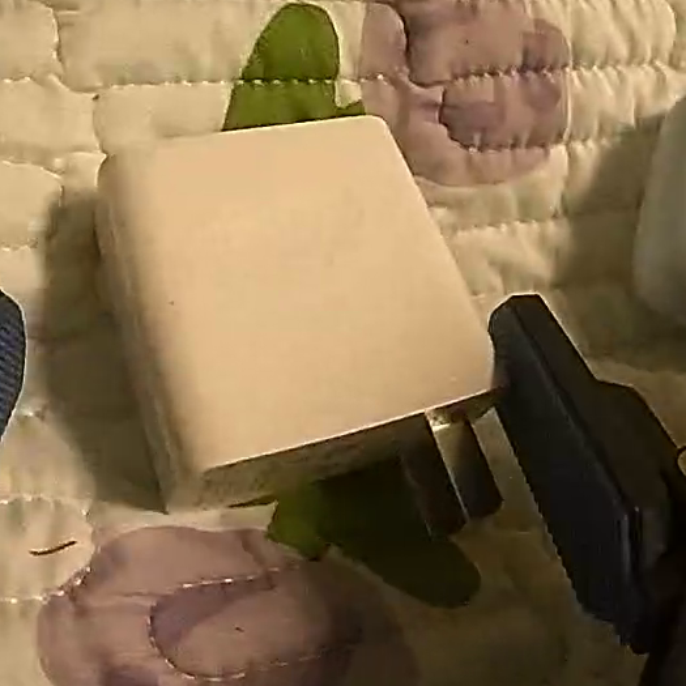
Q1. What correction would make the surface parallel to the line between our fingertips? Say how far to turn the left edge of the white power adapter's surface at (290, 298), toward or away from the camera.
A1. turn it 8 degrees away from the camera

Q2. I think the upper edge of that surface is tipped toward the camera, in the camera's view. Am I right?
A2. no

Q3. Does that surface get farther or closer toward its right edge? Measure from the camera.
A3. farther

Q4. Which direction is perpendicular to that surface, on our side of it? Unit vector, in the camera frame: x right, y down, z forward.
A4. x=0.25, y=-0.31, z=-0.92

